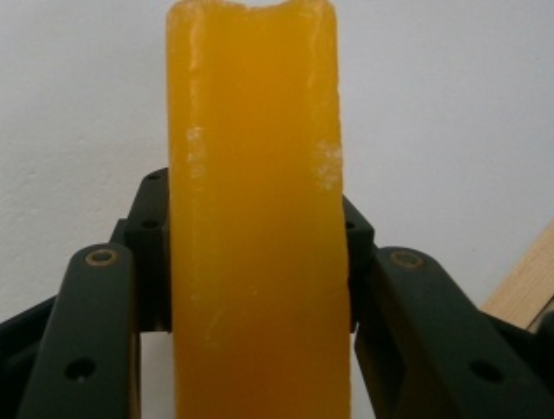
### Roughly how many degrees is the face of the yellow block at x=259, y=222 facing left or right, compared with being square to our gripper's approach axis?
1 degree right

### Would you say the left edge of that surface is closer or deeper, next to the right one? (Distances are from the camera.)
Closer

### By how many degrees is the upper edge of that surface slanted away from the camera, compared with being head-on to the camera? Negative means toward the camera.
-3

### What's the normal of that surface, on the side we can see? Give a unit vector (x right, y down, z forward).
[0.20, 0.01, -0.98]

